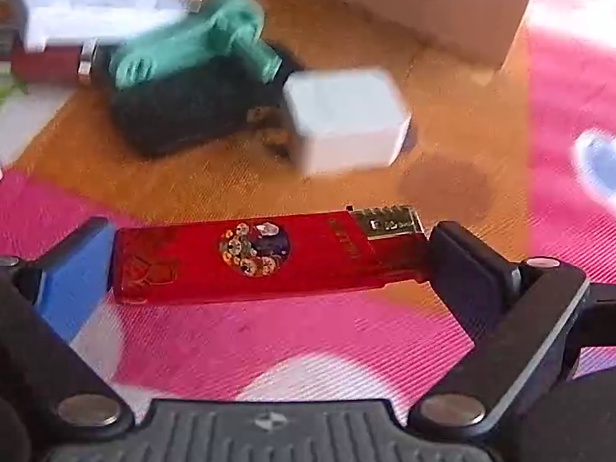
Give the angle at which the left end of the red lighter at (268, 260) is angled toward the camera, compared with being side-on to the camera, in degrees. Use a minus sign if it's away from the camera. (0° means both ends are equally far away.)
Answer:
5
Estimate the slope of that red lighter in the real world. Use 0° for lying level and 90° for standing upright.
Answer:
5 degrees
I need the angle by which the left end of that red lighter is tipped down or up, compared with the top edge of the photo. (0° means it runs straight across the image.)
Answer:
5 degrees down
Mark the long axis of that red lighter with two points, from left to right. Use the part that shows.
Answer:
(107, 272) and (428, 241)
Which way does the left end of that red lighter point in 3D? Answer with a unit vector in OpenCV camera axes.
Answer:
x=-0.98, y=0.10, z=-0.15
